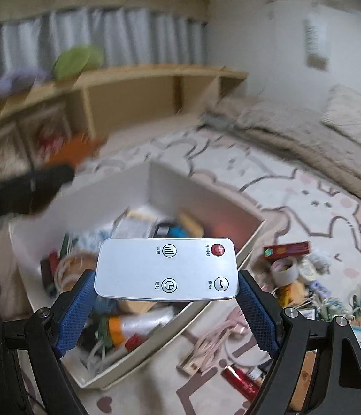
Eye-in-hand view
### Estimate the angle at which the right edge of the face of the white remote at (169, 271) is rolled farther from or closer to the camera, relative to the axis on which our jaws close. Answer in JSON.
{"direction": "none", "degrees": 0}

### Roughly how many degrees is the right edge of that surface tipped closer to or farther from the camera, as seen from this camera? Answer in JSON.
{"direction": "none", "degrees": 0}

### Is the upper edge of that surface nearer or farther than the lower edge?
farther

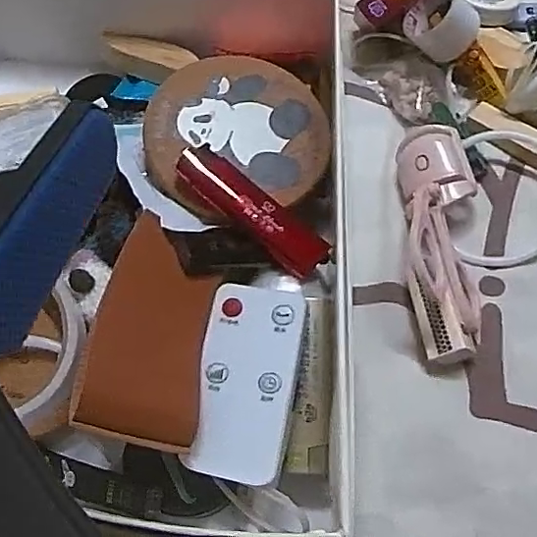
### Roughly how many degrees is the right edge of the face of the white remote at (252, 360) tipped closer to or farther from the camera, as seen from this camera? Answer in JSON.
{"direction": "closer", "degrees": 18}

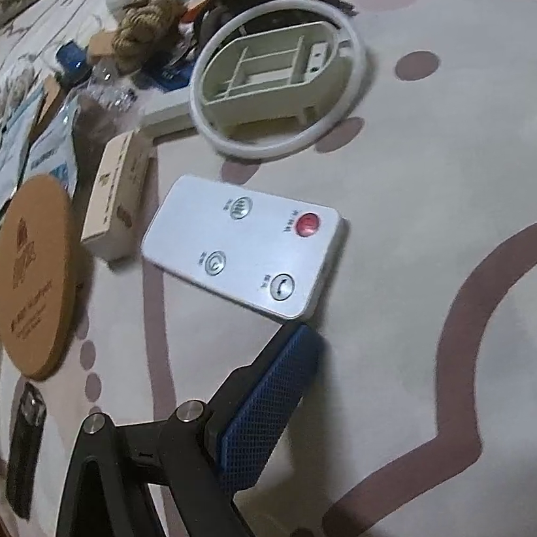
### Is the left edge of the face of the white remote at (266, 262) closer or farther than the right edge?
farther

